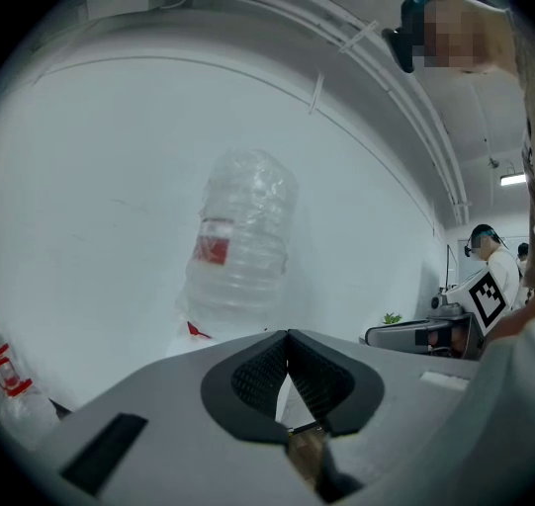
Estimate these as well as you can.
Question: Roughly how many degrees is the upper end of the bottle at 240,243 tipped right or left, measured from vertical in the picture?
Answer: right by 13 degrees

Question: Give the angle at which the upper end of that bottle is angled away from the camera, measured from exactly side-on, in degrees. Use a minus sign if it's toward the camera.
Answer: 5

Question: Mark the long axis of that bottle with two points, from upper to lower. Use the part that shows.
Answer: 265,151 and 223,338

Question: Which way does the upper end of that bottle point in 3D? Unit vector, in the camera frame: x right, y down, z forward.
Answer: x=0.20, y=-0.98, z=0.03

